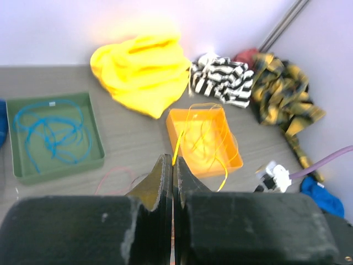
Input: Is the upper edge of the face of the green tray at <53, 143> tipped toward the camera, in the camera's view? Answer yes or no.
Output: No
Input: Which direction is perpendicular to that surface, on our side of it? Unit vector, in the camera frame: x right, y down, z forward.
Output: [0.32, -0.47, -0.82]
